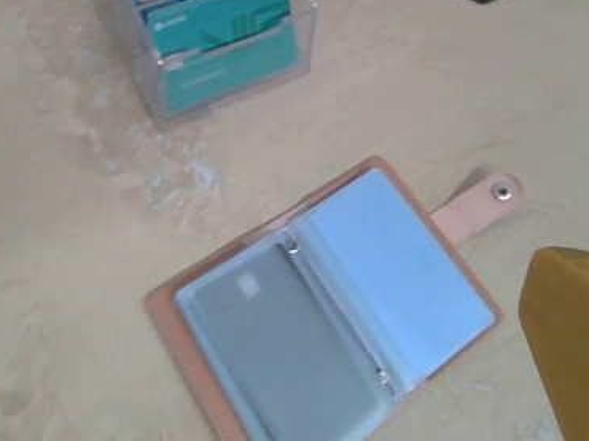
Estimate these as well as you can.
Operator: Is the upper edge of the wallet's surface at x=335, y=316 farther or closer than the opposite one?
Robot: farther
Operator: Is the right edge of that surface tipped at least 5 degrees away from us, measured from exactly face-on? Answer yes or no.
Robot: yes
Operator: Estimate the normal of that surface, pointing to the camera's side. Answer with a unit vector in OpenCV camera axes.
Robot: x=0.31, y=-0.29, z=-0.90
